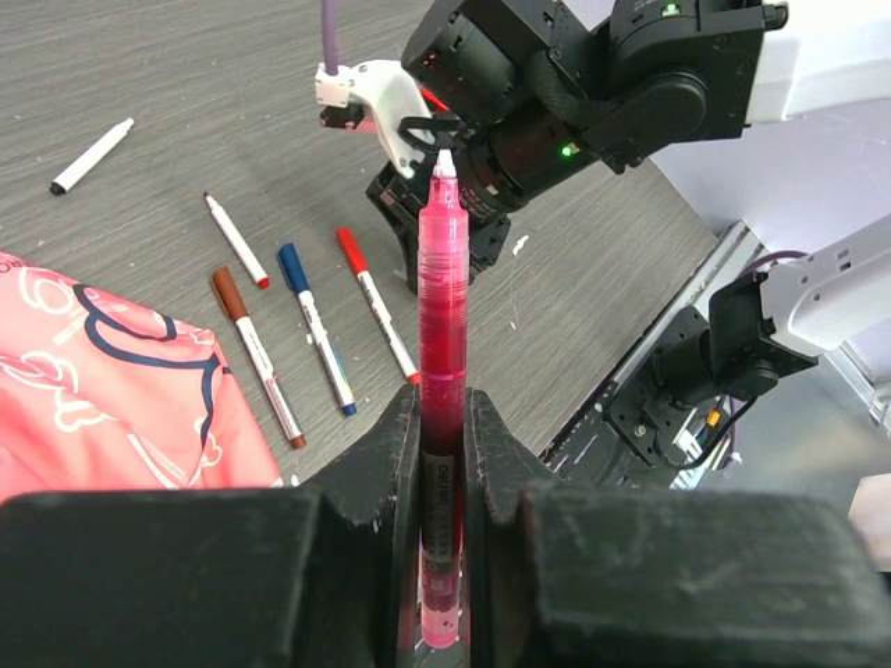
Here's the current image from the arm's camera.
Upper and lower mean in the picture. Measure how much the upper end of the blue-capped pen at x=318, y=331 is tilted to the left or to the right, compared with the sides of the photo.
23 degrees to the left
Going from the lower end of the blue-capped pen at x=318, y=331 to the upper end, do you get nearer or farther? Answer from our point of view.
farther
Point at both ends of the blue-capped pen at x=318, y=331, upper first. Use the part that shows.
x=282, y=245 and x=352, y=414
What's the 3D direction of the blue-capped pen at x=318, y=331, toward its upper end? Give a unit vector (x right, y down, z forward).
[-0.41, -0.89, 0.18]
